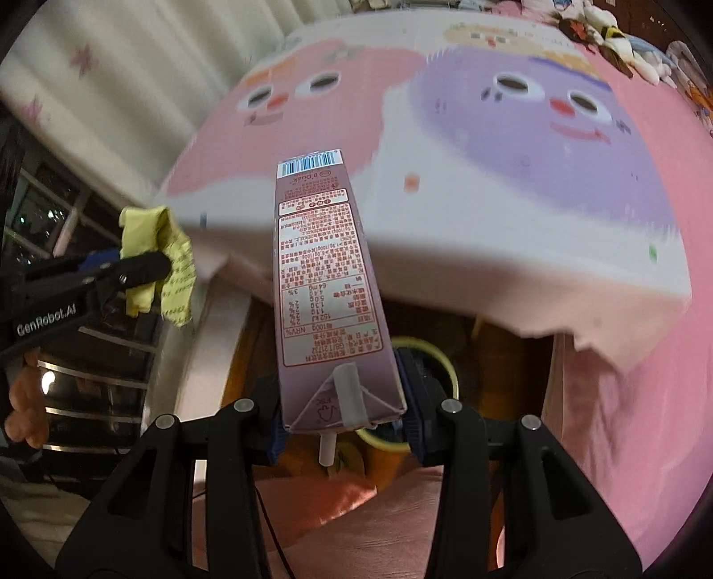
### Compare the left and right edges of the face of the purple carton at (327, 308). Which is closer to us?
Right.

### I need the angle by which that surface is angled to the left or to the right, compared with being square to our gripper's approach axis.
8° left.

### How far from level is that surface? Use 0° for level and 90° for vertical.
11°.

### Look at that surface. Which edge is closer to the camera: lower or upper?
Lower.

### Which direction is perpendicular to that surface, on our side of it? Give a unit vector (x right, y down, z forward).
x=-0.08, y=-0.43, z=-0.90

